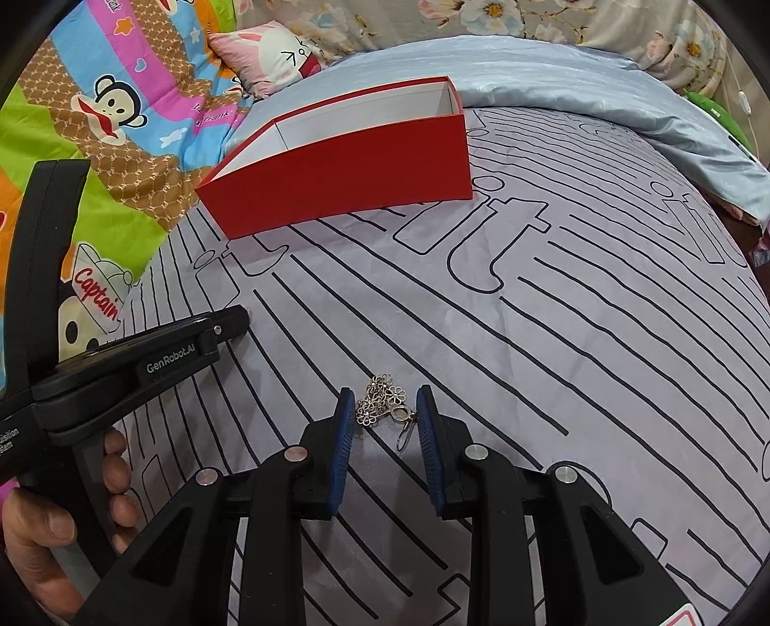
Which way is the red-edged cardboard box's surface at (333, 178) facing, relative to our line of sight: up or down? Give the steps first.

Normal (right, down, forward): x=-0.11, y=0.83, z=-0.54
Result: down

